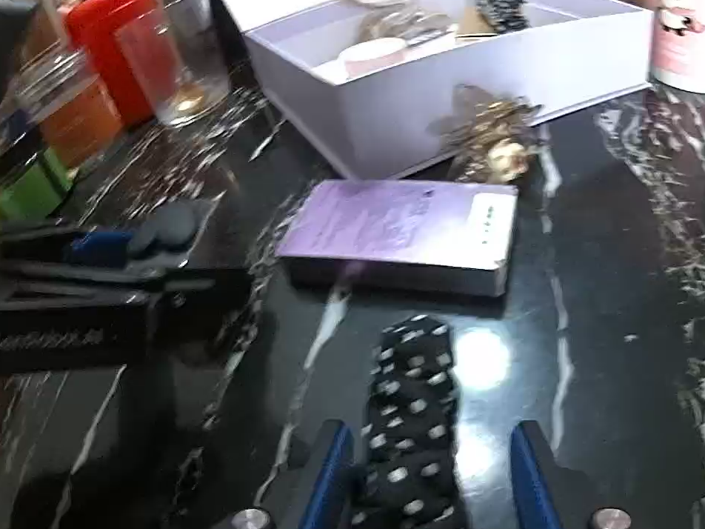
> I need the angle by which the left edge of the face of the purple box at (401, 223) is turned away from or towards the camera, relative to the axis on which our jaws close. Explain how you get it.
Normal (right, down, forward): [-0.26, -0.69, -0.67]
Line between the fingertips: [0.99, -0.01, -0.17]
Result: Away by 8°
